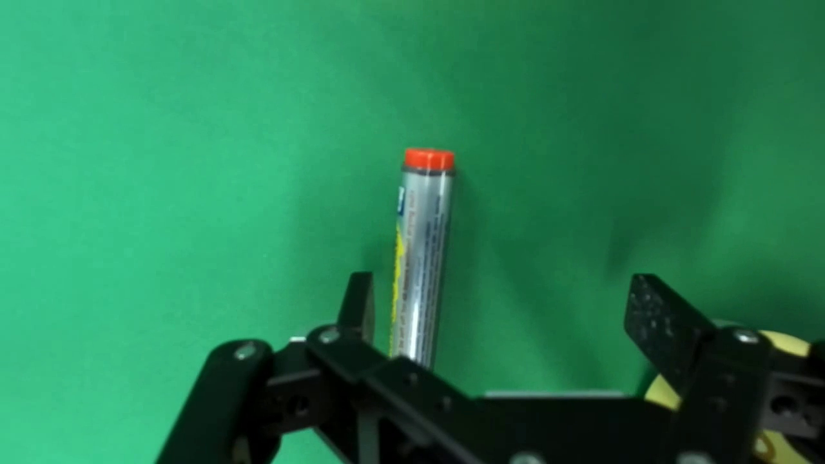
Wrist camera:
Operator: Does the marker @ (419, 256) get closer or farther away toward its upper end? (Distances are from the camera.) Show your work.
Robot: Ends: upper (429, 148); lower (409, 365)
Axis, lower to upper (right, down, forward): x=0.09, y=-0.96, z=-0.25
Result: closer
